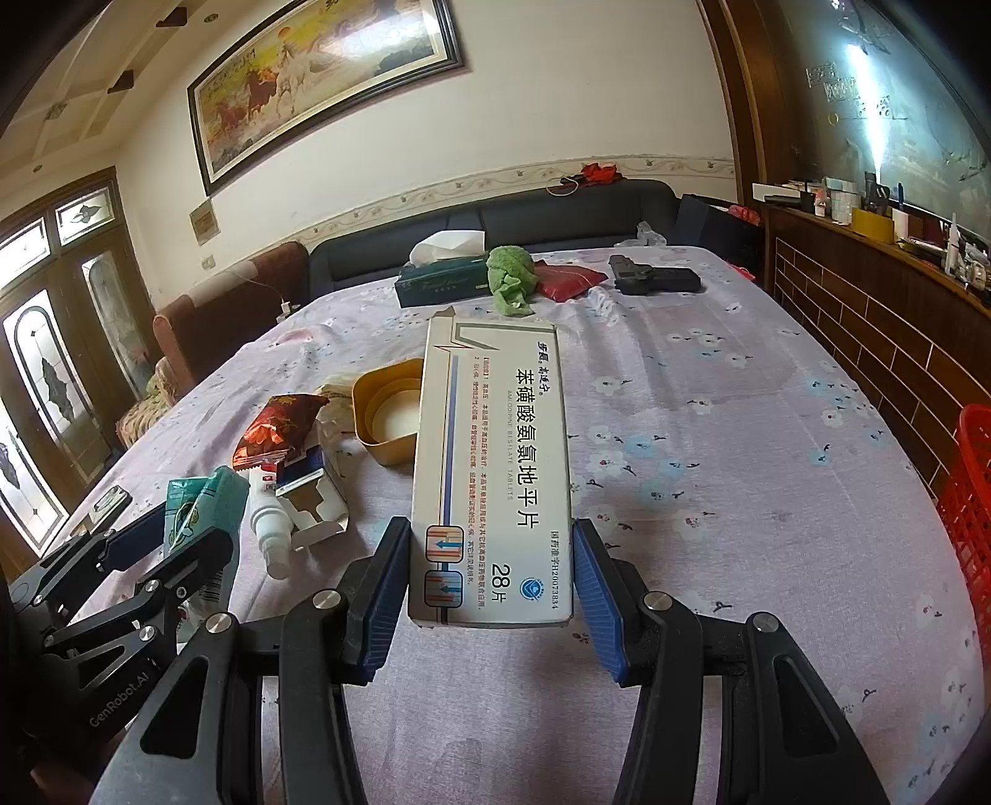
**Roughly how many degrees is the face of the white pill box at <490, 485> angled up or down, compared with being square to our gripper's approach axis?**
38 deg up

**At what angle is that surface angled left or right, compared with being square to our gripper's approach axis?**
2 deg right

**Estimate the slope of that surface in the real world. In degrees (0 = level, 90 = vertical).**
32 deg

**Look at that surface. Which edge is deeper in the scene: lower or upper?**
upper

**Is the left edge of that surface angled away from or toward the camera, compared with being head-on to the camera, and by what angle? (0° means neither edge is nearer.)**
2 deg toward

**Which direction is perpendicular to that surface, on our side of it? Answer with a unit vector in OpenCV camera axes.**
[0.04, -0.45, -0.89]

